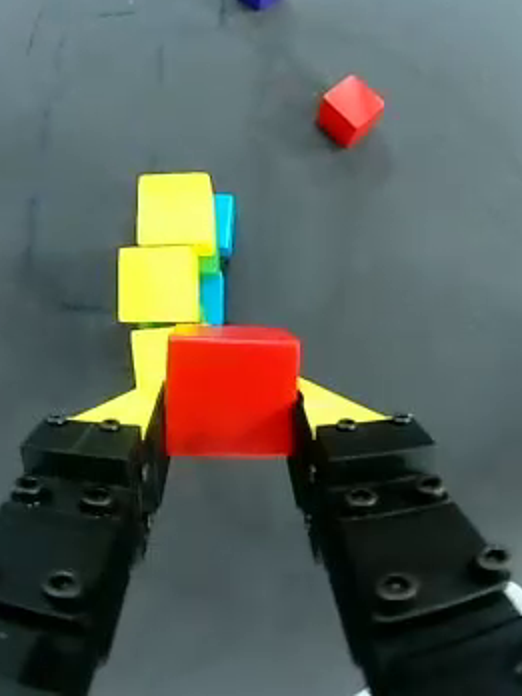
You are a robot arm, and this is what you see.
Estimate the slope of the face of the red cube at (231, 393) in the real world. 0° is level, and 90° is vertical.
6 degrees
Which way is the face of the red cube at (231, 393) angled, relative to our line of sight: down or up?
Down
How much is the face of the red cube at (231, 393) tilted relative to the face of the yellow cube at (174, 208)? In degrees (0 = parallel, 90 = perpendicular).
4 degrees
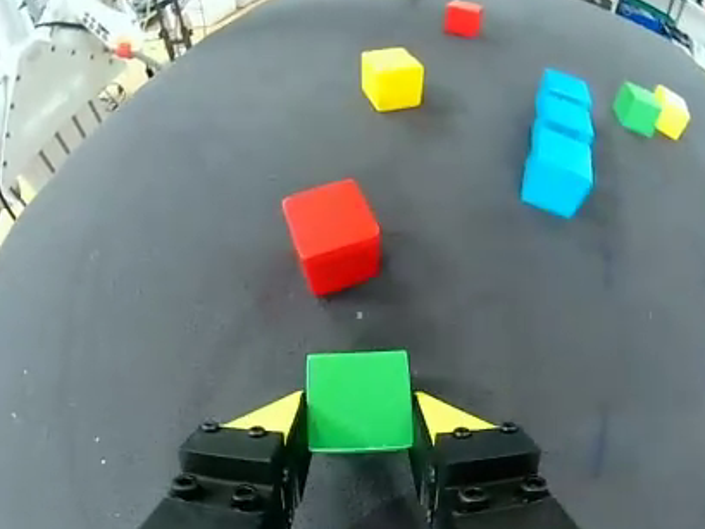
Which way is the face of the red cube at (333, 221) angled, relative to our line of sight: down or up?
Up
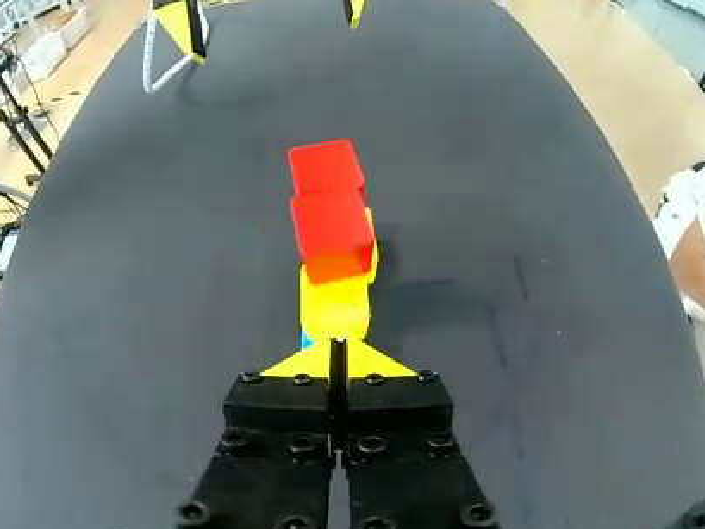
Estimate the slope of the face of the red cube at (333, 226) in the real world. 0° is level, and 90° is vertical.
2 degrees
